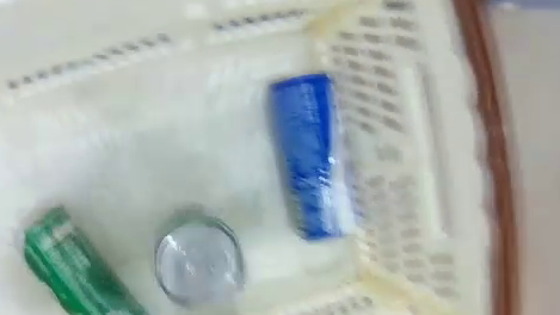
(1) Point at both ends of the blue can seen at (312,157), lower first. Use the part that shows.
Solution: (326,239) and (297,76)
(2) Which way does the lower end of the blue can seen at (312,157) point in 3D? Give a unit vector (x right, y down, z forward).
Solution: x=0.18, y=0.98, z=0.05
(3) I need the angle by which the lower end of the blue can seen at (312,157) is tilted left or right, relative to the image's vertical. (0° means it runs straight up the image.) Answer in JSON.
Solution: {"direction": "right", "degrees": 10}
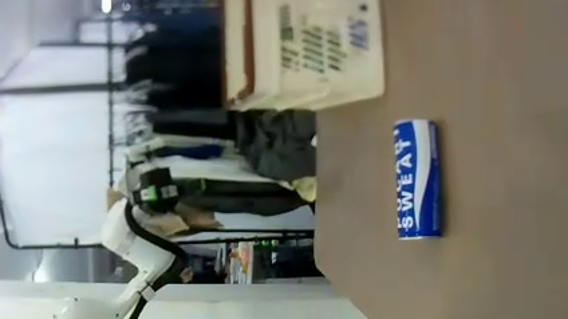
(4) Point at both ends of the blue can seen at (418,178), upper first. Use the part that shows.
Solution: (414,120) and (420,237)
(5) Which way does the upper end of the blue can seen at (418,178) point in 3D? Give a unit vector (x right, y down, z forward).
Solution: x=-0.03, y=-0.99, z=0.13
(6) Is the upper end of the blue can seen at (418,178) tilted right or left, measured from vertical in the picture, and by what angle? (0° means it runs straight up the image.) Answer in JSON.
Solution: {"direction": "left", "degrees": 3}
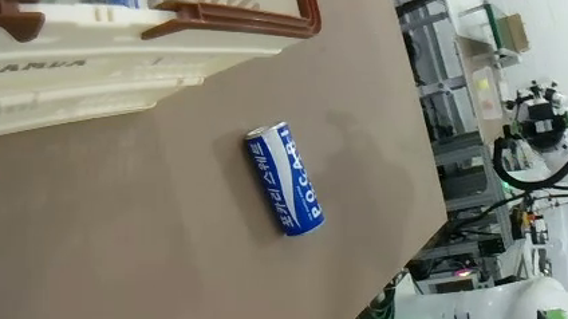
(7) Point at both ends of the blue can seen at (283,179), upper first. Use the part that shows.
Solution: (258,128) and (309,231)
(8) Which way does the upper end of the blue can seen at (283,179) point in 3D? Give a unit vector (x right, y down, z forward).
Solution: x=-0.43, y=-0.89, z=-0.16
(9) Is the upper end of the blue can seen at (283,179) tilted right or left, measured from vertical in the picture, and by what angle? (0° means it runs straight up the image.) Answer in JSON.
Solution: {"direction": "left", "degrees": 26}
